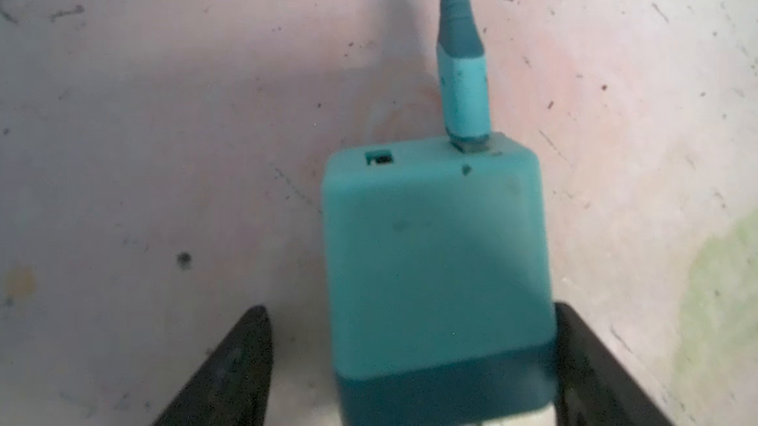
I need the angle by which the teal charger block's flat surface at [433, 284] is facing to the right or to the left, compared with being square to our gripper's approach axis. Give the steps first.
Normal (right, down, forward): [0.05, 0.29, -0.96]
Fingers: [0.04, -0.69, 0.73]
Result: 7 deg to the right

